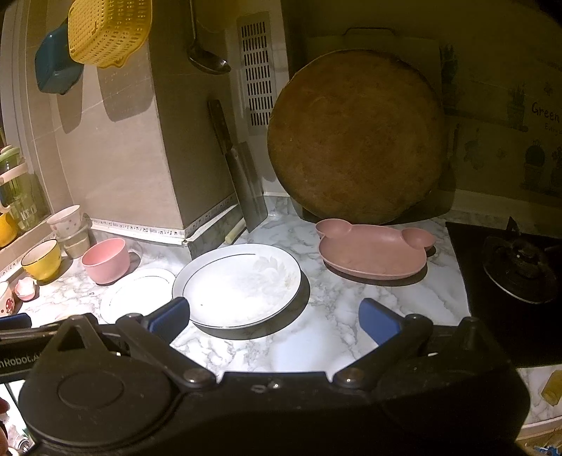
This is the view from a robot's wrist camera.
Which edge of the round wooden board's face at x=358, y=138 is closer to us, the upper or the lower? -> upper
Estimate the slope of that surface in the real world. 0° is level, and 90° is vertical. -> 88 degrees
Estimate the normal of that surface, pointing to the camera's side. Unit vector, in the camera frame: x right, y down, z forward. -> [-0.11, 0.51, -0.85]
